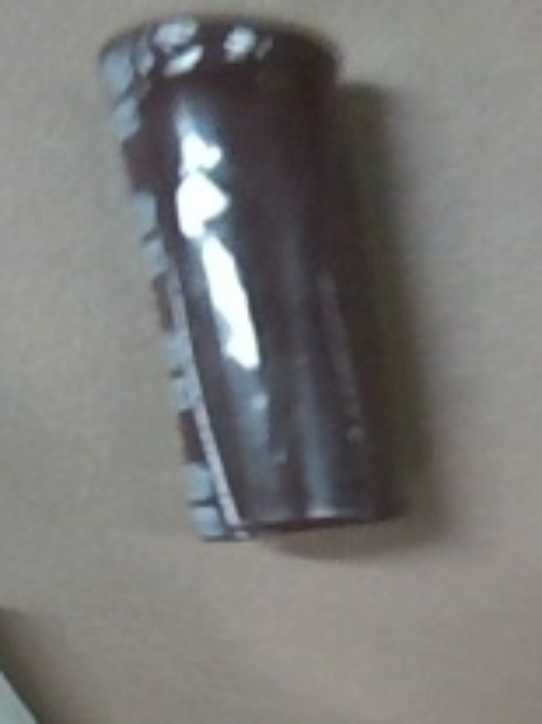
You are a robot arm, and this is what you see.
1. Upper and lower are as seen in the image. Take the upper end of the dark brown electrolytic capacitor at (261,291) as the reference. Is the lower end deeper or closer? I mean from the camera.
closer
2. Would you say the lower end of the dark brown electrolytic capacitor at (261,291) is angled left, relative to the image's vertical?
nope
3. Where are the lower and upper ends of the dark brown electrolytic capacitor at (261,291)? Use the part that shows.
(301,530) and (216,18)
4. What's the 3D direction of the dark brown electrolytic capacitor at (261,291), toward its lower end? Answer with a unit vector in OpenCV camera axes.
[0.12, 0.98, -0.14]
